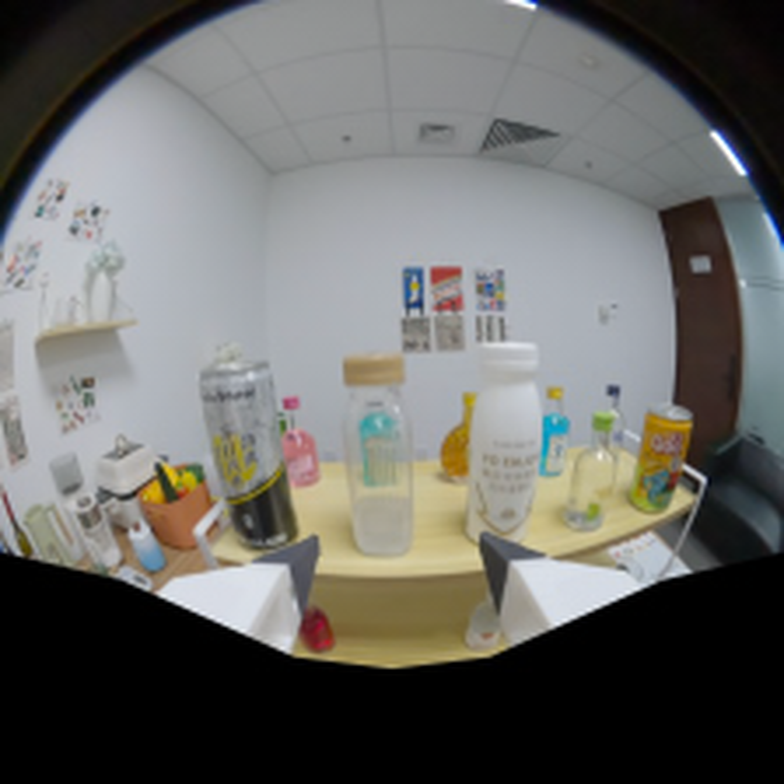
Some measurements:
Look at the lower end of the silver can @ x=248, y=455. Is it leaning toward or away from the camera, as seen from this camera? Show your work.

Ends: lower x=275, y=546; upper x=230, y=362
Axis, upper to lower (right, down, forward): x=0.07, y=0.97, z=0.22
Result: away

